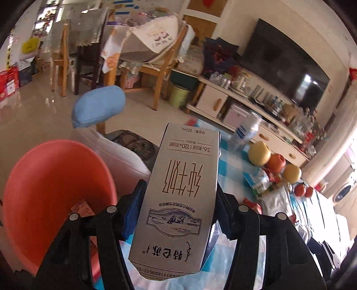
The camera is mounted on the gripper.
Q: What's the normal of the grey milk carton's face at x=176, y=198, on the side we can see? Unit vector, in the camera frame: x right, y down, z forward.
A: x=-0.02, y=-0.58, z=-0.82
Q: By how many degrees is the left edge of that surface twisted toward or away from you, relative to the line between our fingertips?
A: 2 degrees away
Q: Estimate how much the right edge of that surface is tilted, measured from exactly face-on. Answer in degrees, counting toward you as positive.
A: 2
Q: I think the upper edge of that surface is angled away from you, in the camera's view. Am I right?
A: Yes
